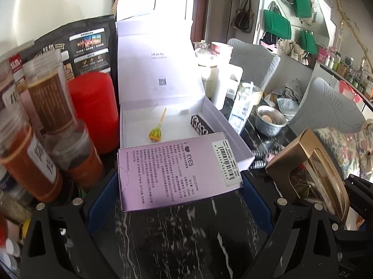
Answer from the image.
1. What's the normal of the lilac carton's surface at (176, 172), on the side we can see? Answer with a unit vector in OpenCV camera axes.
[0.07, -0.46, -0.89]
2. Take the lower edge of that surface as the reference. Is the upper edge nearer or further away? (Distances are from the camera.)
Further away.
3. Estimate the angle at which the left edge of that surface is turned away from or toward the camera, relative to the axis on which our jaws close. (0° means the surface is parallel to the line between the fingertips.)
0 deg.
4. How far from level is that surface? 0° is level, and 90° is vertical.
17 deg.
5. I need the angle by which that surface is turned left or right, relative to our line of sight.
0 deg.
